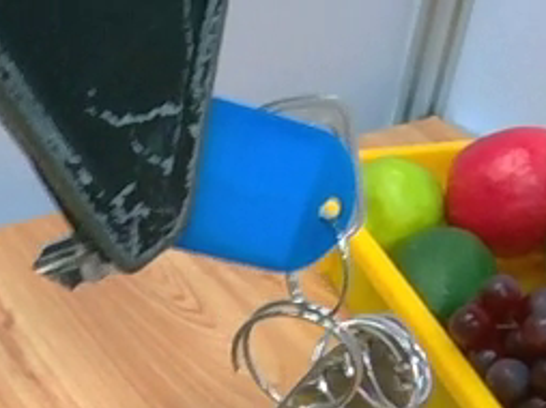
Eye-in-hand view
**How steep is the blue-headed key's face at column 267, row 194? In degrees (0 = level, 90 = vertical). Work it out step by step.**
Normal (right, down, forward): [0.43, 0.16, -0.89]
Up: [0.11, -0.87, -0.47]
Result: 71 degrees

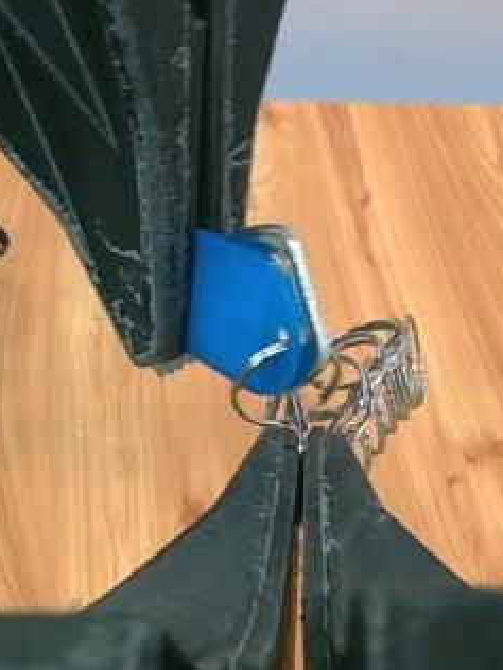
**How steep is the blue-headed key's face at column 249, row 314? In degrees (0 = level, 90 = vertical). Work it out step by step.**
Normal (right, down, forward): [-0.76, 0.18, -0.62]
Up: [0.11, -0.64, -0.76]
Result: 74 degrees

